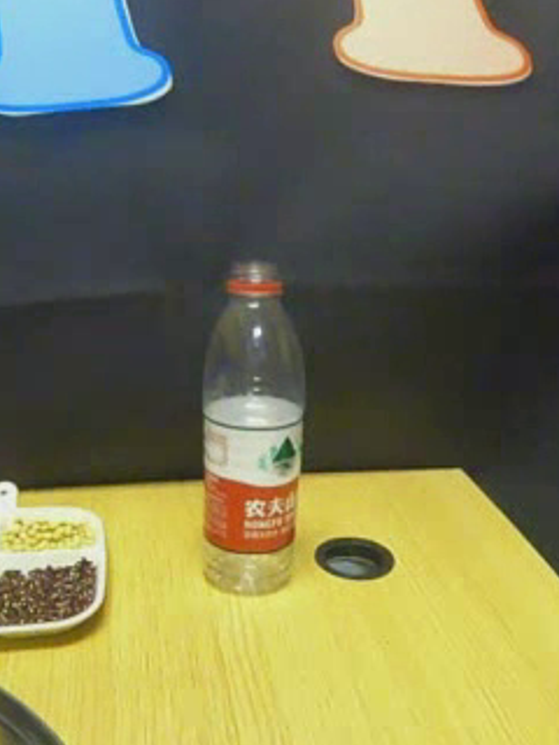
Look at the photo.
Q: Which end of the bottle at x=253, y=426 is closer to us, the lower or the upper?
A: The upper end.
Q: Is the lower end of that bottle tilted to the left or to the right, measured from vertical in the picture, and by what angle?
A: To the left by 1°.
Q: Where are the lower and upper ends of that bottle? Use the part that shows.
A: x=246, y=591 and x=252, y=262
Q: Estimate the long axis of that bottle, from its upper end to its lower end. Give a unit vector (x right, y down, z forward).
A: x=-0.03, y=1.00, z=0.08
